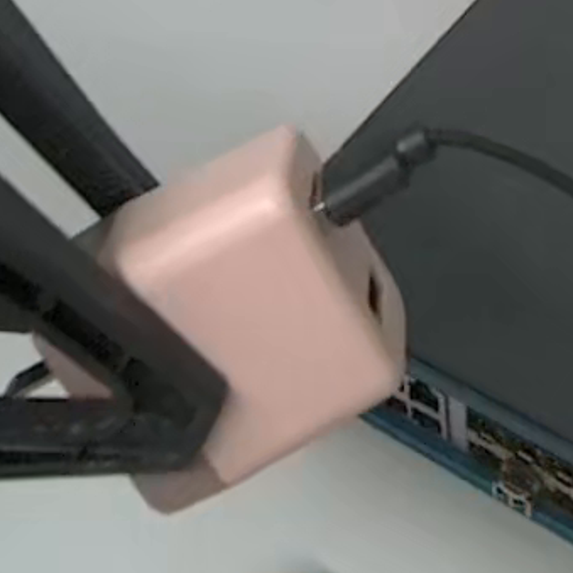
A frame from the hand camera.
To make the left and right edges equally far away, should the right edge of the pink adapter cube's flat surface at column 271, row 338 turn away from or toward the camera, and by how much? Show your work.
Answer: Normal (right, down, forward): (-0.09, 0.51, -0.85)
Result: Turn it 7° away from the camera.
